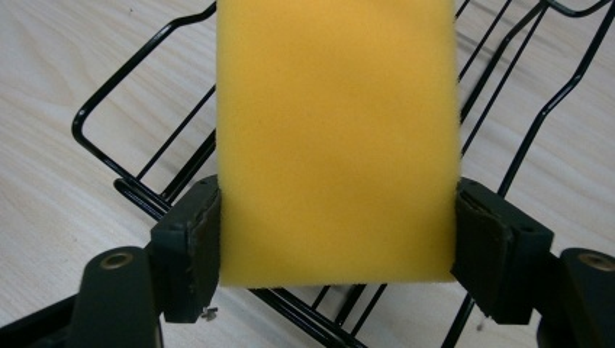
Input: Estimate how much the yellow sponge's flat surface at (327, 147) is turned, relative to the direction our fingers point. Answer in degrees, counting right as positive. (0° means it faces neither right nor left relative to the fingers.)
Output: -1
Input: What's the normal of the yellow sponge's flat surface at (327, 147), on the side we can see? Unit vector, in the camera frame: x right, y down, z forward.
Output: [-0.01, 0.02, -1.00]
